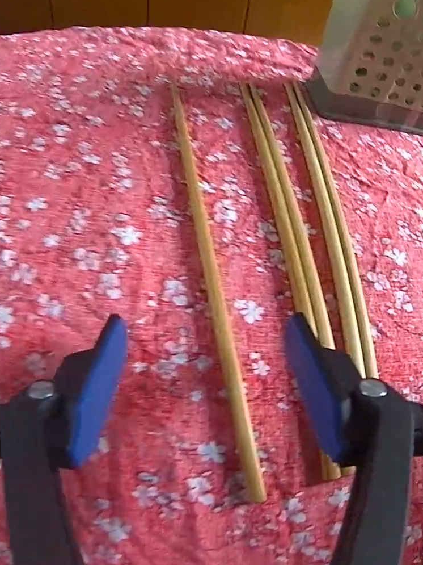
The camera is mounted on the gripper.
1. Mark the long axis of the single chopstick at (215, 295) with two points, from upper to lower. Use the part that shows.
(172, 85) and (258, 503)
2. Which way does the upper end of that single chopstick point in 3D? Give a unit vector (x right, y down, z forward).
(-0.18, -0.88, 0.44)
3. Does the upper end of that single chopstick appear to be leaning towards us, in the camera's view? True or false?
false
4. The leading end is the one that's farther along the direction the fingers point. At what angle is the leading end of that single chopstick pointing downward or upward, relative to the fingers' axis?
up by 41 degrees
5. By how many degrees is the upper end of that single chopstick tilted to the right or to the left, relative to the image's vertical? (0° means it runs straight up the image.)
left by 12 degrees
